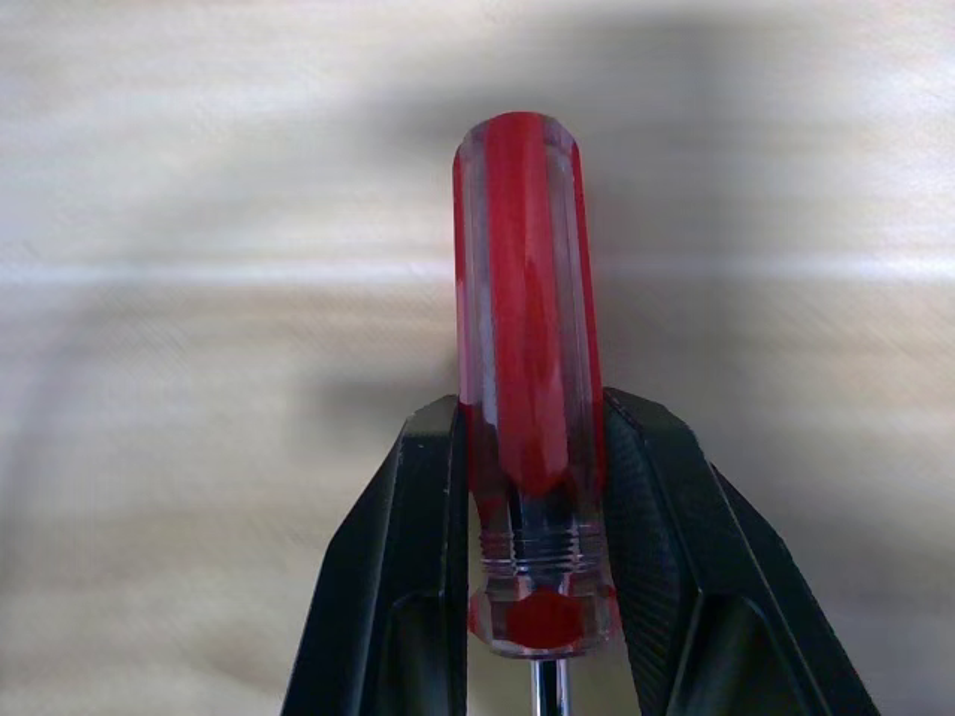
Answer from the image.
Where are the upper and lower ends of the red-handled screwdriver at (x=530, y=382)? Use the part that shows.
(x=508, y=112) and (x=552, y=661)

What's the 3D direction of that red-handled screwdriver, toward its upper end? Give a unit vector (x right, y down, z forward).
x=-0.06, y=-0.99, z=0.16

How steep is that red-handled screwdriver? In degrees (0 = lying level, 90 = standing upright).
6°

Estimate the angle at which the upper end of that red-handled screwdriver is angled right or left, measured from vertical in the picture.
5° left

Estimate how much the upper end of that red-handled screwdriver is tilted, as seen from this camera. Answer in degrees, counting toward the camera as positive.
-8

